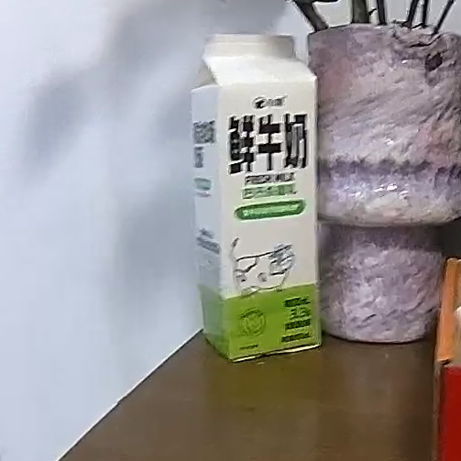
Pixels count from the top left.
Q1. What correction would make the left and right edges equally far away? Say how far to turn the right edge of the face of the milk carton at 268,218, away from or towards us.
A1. turn it 20 degrees towards us

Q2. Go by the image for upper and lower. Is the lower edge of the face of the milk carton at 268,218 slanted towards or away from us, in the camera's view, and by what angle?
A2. 6 degrees away

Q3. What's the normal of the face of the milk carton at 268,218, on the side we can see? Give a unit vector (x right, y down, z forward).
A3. x=0.30, y=0.12, z=-0.95

